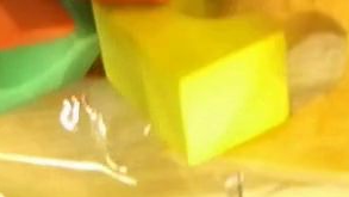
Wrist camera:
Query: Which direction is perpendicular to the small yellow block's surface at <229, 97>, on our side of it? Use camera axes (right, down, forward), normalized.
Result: (0.51, 0.41, -0.76)
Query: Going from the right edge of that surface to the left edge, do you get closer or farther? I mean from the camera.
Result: closer
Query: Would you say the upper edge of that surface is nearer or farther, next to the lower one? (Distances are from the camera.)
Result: nearer
